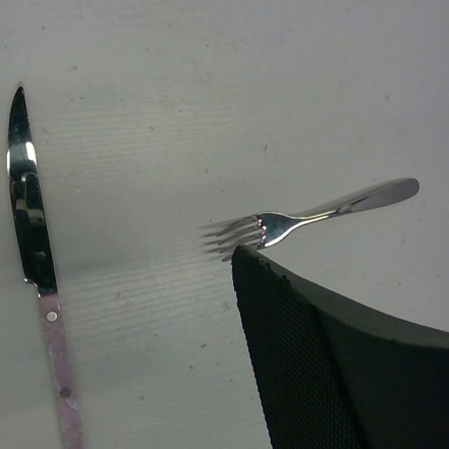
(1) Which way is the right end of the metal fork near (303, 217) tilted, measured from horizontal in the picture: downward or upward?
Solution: Upward
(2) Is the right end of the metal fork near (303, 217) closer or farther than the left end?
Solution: Farther
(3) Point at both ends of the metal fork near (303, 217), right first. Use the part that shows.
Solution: (419, 185) and (206, 245)
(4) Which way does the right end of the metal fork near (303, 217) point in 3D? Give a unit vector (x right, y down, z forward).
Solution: [0.88, -0.25, 0.40]
